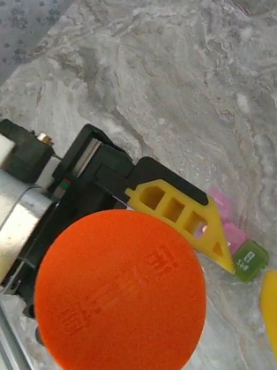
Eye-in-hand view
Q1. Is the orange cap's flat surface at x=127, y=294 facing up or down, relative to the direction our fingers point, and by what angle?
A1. 37° up

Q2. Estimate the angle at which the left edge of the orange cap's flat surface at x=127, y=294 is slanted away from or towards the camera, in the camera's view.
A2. 5° away

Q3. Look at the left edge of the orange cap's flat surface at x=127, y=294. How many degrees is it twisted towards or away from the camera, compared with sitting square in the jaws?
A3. 6° away

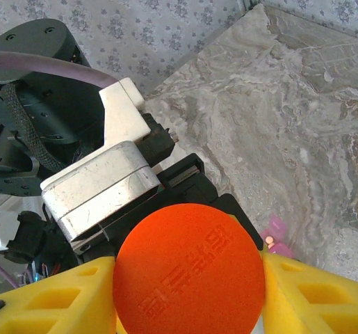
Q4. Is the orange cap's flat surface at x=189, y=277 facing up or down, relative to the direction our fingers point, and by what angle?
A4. 45° up

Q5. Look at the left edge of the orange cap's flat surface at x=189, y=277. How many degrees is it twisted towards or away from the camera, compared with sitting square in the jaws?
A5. 1° towards

